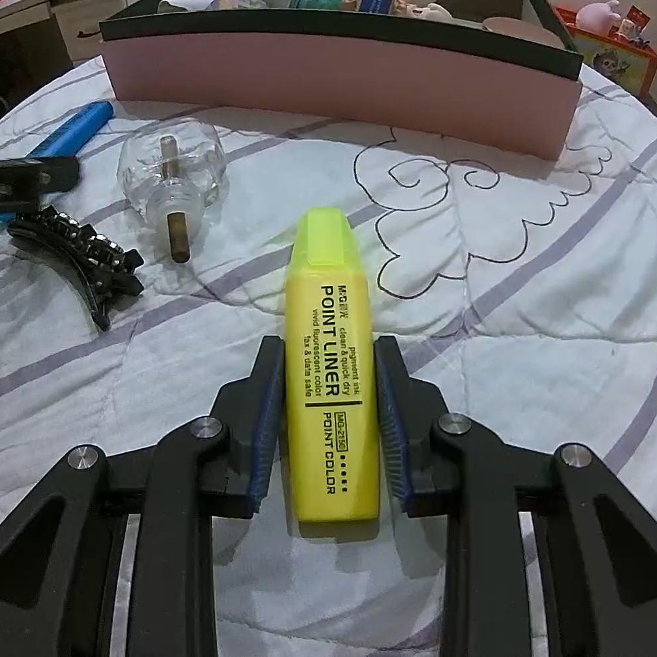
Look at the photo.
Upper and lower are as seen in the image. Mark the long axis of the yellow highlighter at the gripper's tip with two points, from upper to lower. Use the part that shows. 322,207 and 337,529
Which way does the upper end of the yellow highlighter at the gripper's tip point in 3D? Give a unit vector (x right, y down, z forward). (-0.04, -0.89, 0.46)
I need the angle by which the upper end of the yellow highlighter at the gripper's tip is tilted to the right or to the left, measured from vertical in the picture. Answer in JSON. {"direction": "left", "degrees": 3}
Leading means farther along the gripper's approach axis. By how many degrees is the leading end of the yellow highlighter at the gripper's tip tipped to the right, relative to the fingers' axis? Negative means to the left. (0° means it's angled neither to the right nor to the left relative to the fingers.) -3
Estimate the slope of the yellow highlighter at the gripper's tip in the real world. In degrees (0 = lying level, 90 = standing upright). 3 deg.
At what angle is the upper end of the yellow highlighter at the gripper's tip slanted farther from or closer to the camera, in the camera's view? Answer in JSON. {"direction": "farther", "degrees": 26}
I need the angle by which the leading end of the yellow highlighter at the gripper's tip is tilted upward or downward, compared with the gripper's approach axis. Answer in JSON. {"direction": "up", "degrees": 37}
